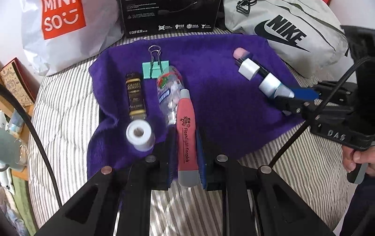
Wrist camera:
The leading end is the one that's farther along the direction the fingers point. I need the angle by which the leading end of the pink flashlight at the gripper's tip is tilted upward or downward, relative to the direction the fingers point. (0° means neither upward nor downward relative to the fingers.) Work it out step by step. Ends: upper (185, 88); lower (188, 187)
Axis, lower to upper (right, down, forward): [-0.03, -0.95, 0.31]
Fingers: [-0.03, -0.42, 0.91]
Result: upward by 47°
